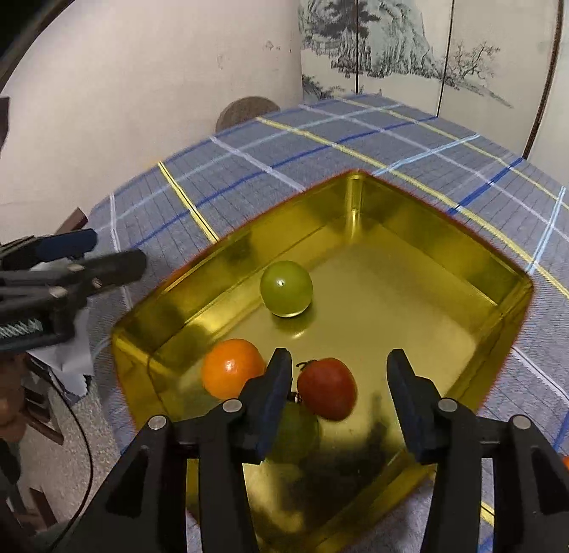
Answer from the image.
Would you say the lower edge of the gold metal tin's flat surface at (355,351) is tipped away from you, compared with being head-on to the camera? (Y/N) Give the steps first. Normal (right, down, forward): [-0.16, -0.60, -0.79]
Result: N
